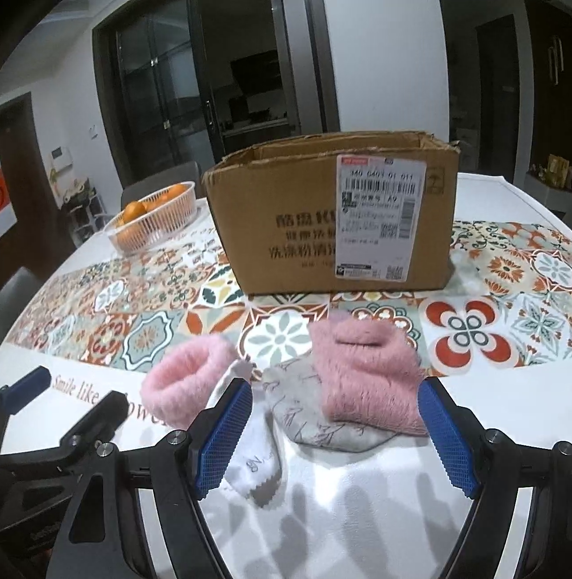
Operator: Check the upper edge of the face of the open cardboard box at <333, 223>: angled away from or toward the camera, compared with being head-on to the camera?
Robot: toward
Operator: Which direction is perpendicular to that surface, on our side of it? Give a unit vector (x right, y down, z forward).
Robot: x=-0.21, y=0.64, z=-0.74
